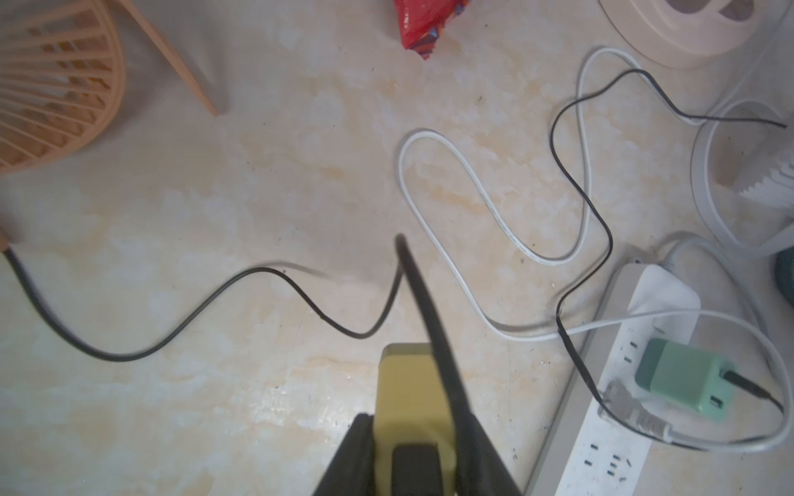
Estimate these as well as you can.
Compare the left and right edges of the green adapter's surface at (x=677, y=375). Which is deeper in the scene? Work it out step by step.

Normal (right, down, forward): [-0.88, -0.45, -0.15]
Result: The left edge

